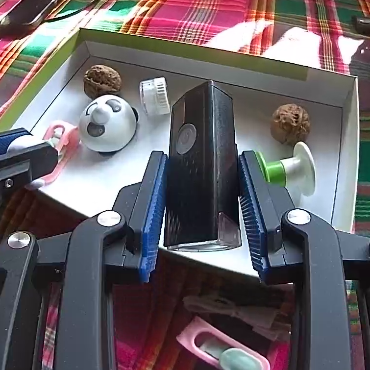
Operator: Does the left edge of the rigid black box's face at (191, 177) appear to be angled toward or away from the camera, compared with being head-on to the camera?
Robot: away from the camera
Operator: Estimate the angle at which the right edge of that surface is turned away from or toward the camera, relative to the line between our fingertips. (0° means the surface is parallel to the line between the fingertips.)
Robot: toward the camera by 40 degrees
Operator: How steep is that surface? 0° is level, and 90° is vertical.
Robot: 37 degrees
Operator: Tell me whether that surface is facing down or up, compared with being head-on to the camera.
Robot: up
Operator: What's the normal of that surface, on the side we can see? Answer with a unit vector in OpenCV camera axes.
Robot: [-0.68, -0.22, -0.70]
